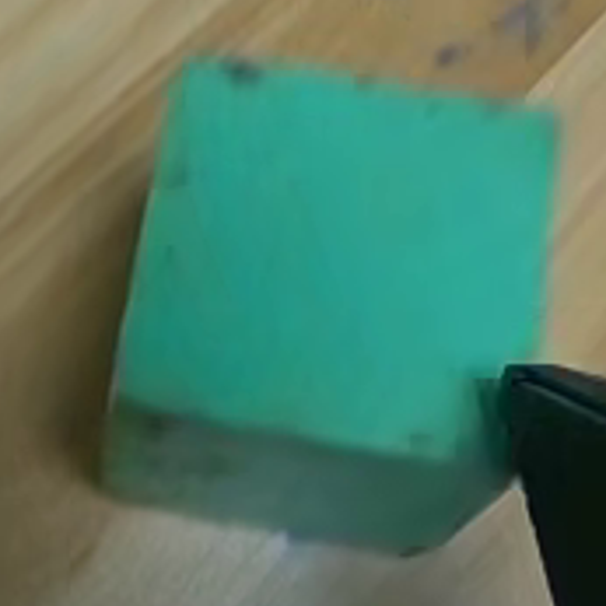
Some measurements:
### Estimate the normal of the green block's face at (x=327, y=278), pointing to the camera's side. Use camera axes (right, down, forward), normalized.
[0.18, -0.35, -0.92]

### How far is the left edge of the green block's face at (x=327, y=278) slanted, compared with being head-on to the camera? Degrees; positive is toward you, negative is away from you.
12

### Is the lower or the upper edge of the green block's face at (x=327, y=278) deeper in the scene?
Upper.

